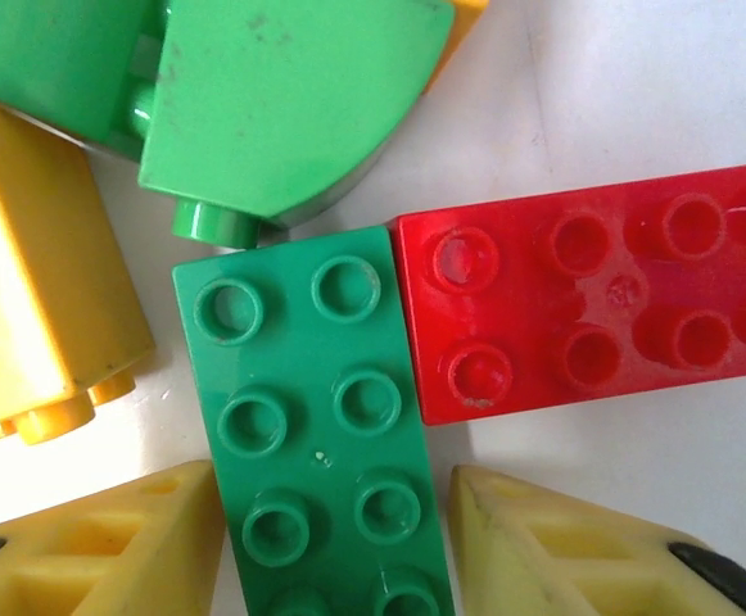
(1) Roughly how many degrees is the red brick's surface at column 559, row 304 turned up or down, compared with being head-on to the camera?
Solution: 6° down
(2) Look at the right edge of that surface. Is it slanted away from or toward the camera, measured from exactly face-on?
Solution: away from the camera
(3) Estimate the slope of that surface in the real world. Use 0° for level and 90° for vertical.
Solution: 0°
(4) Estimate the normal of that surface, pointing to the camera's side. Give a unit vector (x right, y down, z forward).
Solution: x=0.11, y=0.10, z=-0.99
